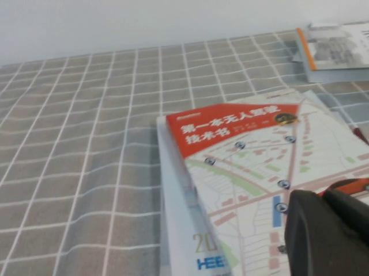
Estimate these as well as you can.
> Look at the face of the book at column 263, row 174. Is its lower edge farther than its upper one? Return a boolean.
False
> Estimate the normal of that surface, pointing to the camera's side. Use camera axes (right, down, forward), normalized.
[-0.13, -0.81, -0.57]
